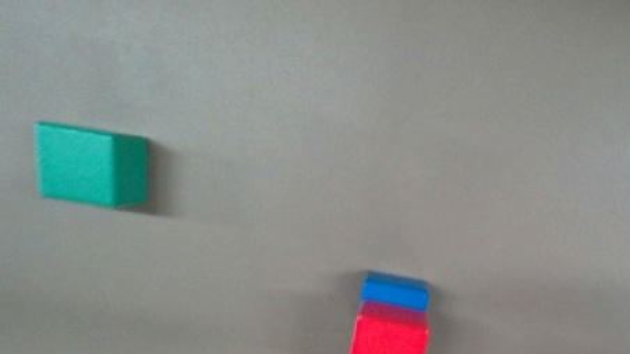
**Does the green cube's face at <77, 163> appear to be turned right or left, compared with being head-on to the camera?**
left

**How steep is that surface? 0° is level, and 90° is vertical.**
1 deg

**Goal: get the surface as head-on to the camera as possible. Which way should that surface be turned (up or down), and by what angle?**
turn it 3 deg up

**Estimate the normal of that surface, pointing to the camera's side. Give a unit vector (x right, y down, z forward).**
[-0.17, 0.03, -0.99]

